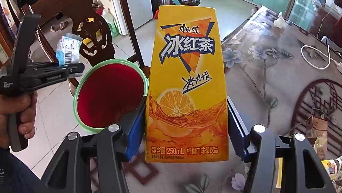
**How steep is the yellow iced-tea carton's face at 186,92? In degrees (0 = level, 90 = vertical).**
18°.

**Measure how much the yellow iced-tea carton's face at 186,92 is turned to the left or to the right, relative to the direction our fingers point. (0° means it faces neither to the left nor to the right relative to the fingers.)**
6° right.

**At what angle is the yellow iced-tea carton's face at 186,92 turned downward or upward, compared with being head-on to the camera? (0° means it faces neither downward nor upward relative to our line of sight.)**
12° up.

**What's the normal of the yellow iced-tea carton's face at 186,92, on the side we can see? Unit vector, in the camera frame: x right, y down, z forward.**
x=-0.02, y=-0.19, z=-0.98

